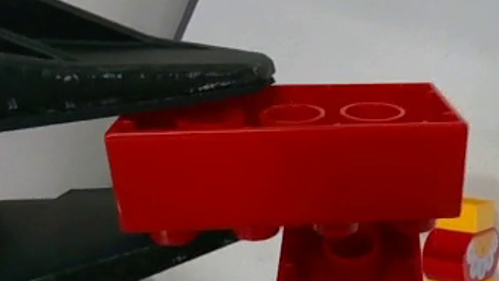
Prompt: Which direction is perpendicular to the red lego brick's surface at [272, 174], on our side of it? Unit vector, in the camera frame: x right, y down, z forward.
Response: [-0.08, 0.34, -0.94]

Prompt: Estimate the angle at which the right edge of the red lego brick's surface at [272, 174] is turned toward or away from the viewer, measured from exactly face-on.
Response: 3 degrees toward

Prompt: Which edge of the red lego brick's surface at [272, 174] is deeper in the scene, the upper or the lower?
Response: Lower

